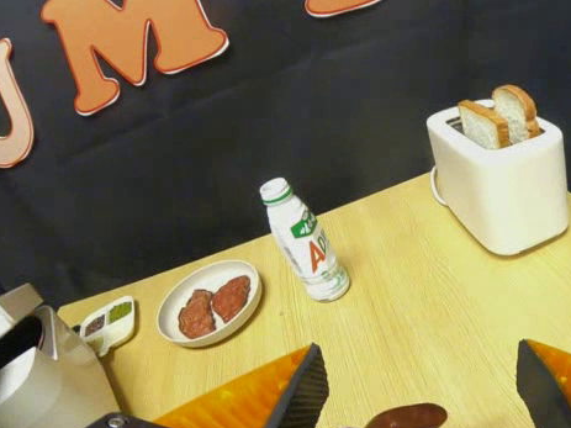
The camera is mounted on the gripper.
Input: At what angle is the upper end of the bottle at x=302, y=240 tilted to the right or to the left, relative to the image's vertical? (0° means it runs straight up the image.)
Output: 30 degrees left
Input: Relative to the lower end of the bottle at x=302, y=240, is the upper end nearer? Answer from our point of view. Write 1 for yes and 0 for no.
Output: 1
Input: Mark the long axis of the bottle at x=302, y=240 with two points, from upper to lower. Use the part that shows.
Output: x=269, y=180 and x=338, y=298
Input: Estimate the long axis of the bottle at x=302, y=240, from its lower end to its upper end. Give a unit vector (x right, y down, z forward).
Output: [-0.42, -0.85, -0.31]
